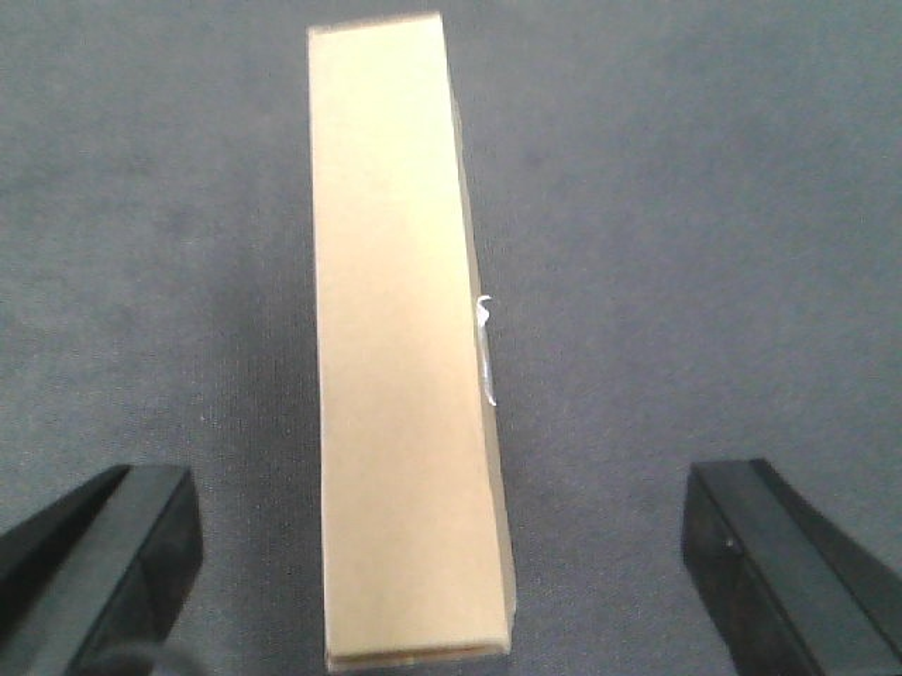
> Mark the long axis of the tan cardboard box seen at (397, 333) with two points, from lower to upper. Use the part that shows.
(419, 661) and (375, 17)
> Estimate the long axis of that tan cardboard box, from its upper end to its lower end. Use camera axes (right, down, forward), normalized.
x=0.09, y=0.95, z=-0.30
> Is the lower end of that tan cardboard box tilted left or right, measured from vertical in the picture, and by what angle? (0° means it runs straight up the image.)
4 degrees right
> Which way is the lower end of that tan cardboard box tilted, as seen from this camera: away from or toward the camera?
Toward the camera
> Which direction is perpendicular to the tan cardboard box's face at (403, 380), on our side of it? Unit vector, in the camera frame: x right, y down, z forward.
x=-0.08, y=-0.29, z=-0.95
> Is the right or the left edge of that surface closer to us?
The right edge
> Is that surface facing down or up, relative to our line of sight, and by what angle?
14 degrees up
